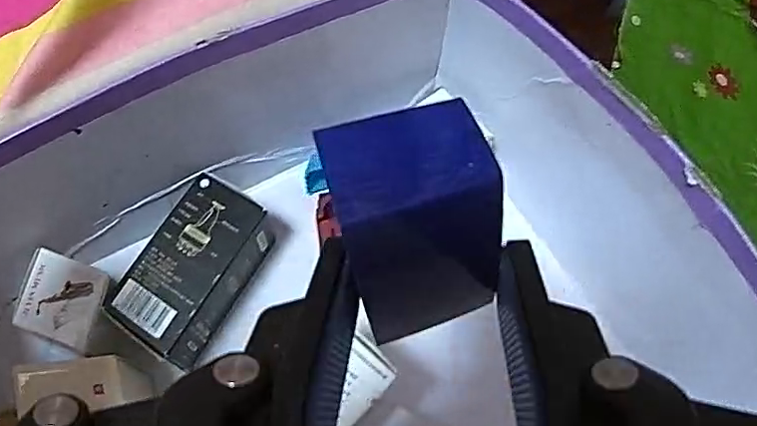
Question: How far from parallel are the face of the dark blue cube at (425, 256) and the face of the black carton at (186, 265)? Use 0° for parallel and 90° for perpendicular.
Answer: 77 deg

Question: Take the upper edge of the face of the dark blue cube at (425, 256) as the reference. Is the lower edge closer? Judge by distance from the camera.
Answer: no

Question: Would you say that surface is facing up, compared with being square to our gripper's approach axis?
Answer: no

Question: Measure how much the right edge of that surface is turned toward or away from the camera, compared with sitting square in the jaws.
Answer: away by 19 deg

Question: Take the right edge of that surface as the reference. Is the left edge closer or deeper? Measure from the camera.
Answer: closer

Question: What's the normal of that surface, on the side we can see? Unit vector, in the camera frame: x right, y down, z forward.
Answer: x=0.28, y=0.78, z=-0.57

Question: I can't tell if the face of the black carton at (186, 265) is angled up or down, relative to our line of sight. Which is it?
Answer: up

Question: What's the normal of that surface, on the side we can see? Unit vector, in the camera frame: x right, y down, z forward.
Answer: x=0.06, y=-0.40, z=-0.92

